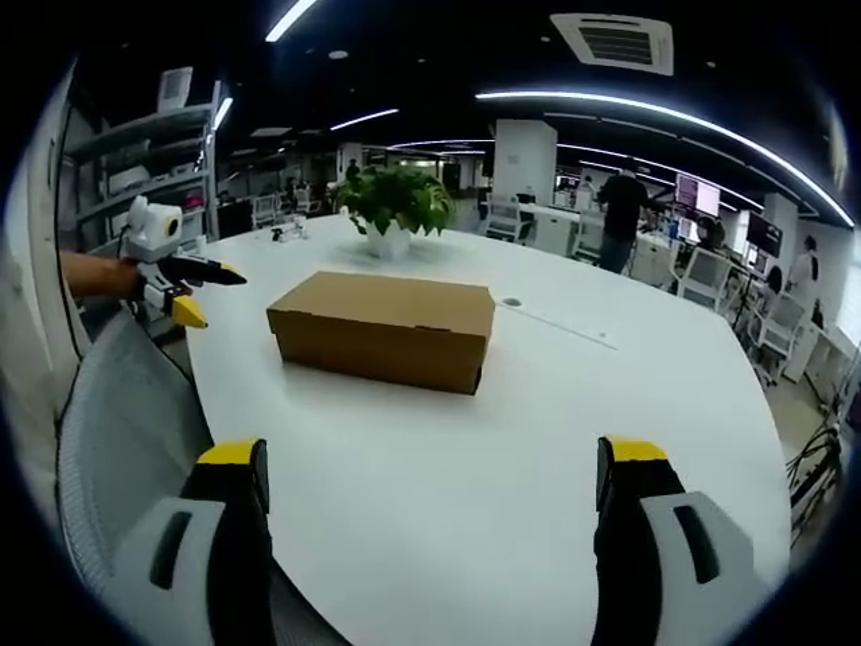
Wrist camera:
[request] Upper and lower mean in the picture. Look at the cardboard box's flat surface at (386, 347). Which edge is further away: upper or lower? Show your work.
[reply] Normal (right, down, forward): x=-0.18, y=0.49, z=-0.85
Result: lower
